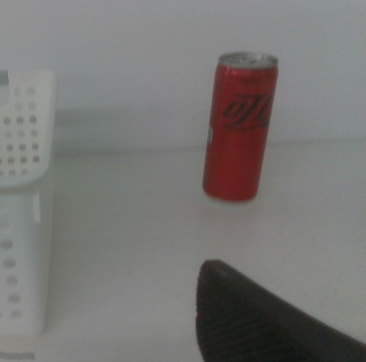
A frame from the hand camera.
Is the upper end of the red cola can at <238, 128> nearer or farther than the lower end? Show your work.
Ends: upper <249, 53>; lower <227, 200>
Axis, lower to upper (right, down, forward): x=0.06, y=-0.81, z=-0.58
Result: Nearer
